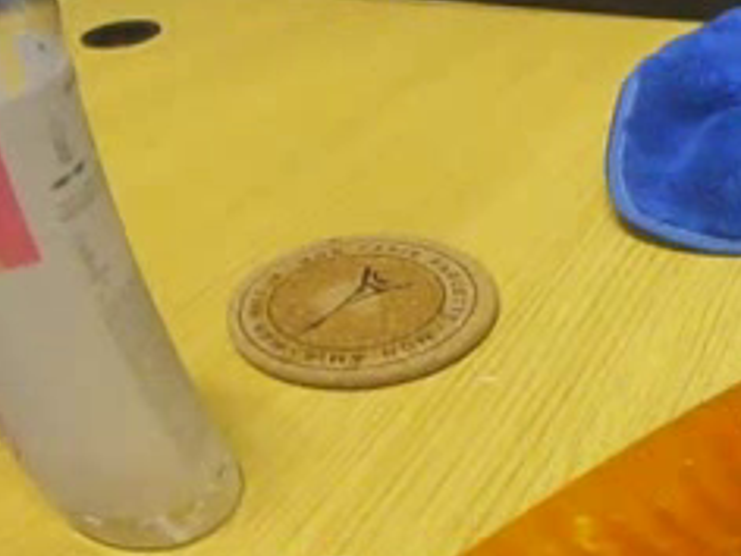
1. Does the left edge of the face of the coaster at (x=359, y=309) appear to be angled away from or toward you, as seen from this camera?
Away
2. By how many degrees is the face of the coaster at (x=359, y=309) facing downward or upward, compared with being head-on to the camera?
56° up
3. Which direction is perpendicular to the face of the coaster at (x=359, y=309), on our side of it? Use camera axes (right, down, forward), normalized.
(-0.18, -0.83, -0.52)
